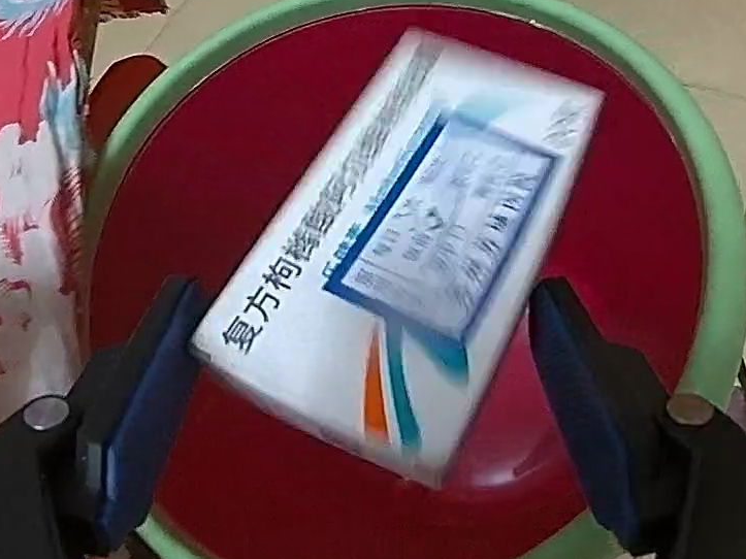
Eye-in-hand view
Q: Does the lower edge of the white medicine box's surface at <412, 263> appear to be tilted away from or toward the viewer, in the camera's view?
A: toward
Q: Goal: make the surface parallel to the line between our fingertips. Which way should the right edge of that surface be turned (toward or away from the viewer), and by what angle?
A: turn it away from the viewer by 3 degrees
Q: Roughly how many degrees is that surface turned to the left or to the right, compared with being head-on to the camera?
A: 0 degrees
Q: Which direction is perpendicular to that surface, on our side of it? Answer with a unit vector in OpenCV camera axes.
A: x=-0.05, y=-0.26, z=-0.97
